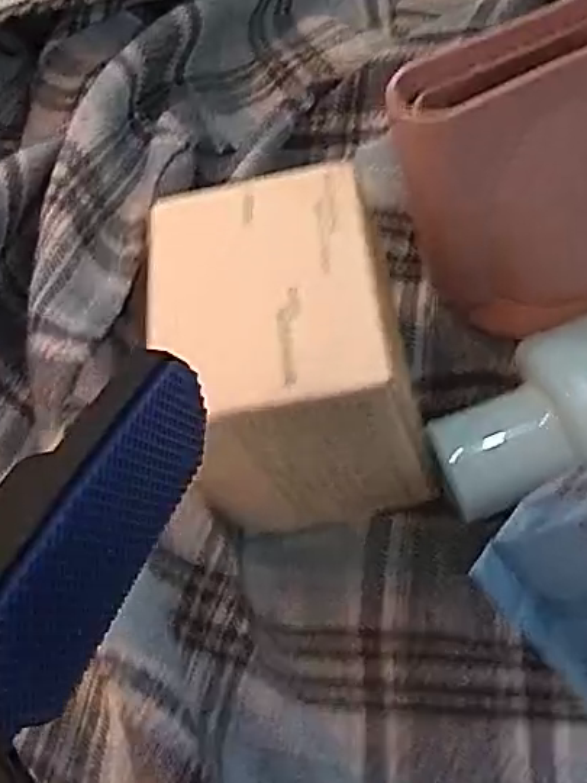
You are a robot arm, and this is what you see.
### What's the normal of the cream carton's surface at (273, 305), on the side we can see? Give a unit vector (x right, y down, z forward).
(-0.24, -0.48, -0.84)

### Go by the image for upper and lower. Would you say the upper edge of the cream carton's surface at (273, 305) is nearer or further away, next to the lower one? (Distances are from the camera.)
Further away

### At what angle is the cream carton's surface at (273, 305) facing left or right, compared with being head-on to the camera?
Left by 17°

